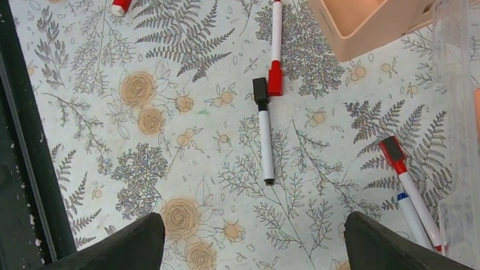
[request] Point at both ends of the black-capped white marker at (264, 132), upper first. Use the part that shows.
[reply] (260, 77) and (269, 185)
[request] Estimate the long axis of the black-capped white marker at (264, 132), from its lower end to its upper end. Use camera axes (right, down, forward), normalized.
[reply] x=-0.07, y=-0.95, z=0.31
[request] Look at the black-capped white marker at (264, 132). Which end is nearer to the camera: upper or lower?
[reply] lower
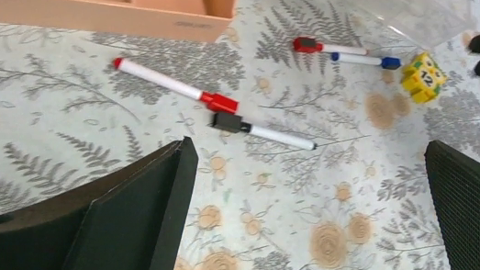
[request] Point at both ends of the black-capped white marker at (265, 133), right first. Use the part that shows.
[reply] (316, 147) and (212, 118)
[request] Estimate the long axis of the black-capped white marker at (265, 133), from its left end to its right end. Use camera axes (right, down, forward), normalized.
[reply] x=0.89, y=0.25, z=0.38
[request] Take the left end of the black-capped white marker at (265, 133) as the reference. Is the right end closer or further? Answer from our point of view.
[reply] further
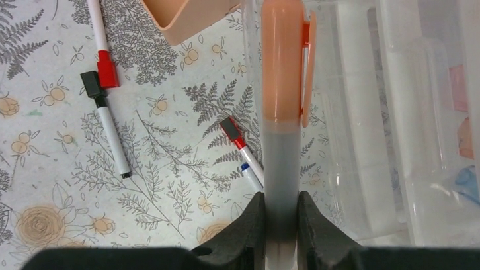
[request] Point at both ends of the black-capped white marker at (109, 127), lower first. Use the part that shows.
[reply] (127, 178) and (89, 71)
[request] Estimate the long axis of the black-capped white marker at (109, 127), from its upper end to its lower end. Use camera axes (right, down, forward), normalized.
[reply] x=0.28, y=0.96, z=0.01
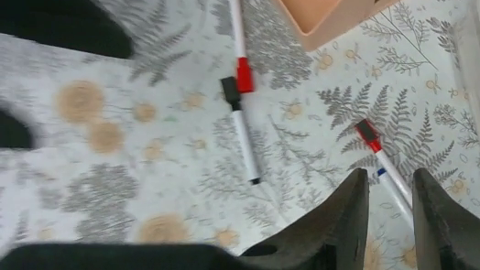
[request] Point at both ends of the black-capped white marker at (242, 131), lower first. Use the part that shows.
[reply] (255, 184) and (228, 77)
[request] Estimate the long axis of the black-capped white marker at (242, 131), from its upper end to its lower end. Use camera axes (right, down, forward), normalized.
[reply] x=0.23, y=0.95, z=-0.19
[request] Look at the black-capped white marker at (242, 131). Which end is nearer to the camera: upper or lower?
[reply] lower
